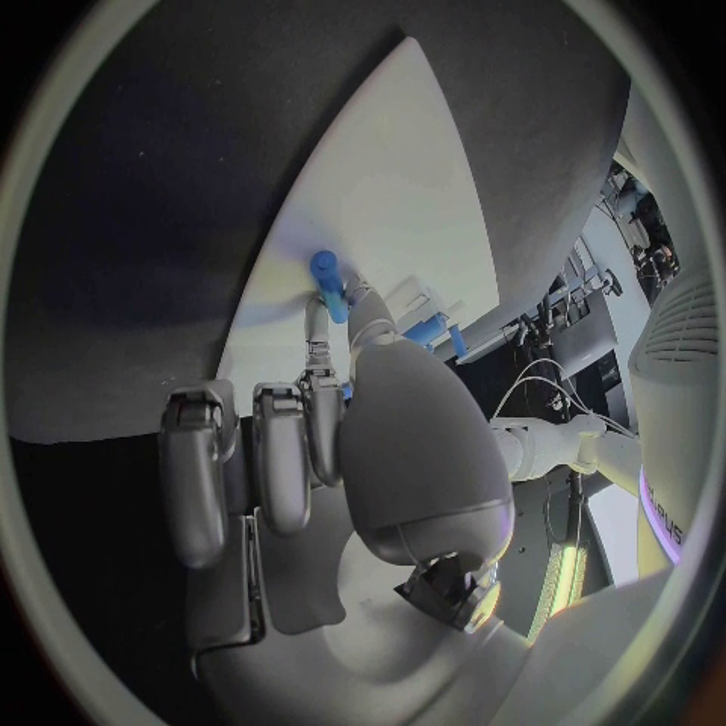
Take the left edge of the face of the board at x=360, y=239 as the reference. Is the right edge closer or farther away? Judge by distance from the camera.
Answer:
Farther away.
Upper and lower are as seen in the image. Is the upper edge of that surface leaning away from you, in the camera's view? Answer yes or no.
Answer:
No.
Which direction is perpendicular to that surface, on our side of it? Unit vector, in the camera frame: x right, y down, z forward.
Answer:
[0.34, 0.91, -0.25]
